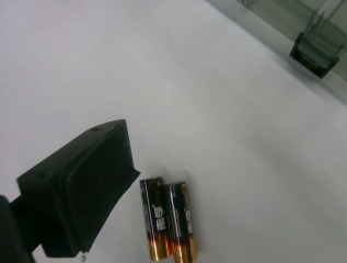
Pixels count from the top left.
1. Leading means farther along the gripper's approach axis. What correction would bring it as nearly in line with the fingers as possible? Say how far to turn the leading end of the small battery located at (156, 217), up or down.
turn it 67° down
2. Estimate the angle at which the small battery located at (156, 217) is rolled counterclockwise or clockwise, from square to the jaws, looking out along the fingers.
10° counterclockwise
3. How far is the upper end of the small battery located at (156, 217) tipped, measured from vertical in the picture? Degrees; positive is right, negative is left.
-7
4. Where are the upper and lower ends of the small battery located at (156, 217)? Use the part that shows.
(151, 178) and (162, 259)
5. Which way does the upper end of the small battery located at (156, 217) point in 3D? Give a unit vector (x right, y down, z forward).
[-0.13, -0.98, 0.12]
